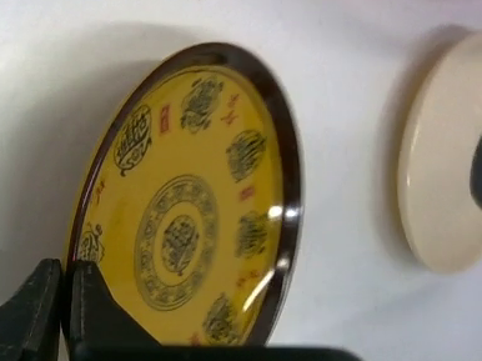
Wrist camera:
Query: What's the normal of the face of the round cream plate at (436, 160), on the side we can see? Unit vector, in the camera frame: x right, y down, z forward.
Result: (0.77, 0.09, -0.63)
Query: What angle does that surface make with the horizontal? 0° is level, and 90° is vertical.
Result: 2 degrees
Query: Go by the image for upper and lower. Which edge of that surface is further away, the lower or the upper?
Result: the lower edge
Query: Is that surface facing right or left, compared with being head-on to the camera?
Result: right
